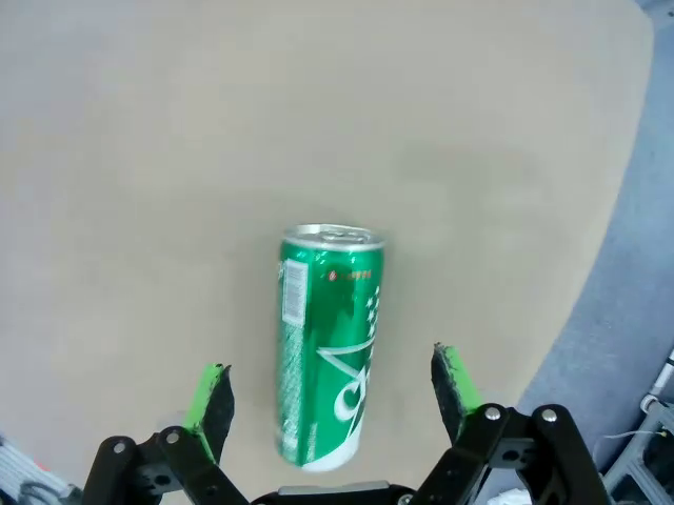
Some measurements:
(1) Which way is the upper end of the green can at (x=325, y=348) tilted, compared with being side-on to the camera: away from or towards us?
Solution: towards
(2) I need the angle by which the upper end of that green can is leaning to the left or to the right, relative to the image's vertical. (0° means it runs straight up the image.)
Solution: 3° right
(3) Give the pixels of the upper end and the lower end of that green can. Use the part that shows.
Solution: (x=332, y=224) and (x=318, y=471)
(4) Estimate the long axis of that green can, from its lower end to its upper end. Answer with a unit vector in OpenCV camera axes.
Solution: (0.06, -0.97, -0.23)
